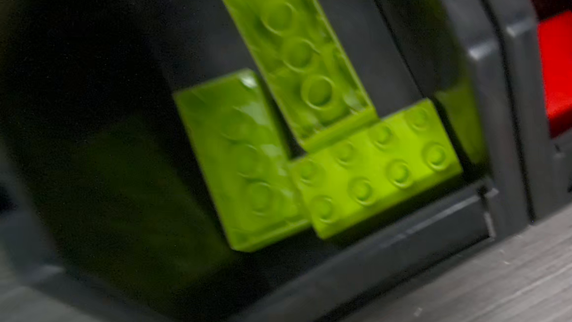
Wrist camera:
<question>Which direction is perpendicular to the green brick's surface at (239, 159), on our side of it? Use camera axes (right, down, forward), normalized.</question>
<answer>(-0.35, -0.35, -0.87)</answer>
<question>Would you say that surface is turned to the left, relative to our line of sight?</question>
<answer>Yes</answer>
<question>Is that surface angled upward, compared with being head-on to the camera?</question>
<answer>Yes</answer>
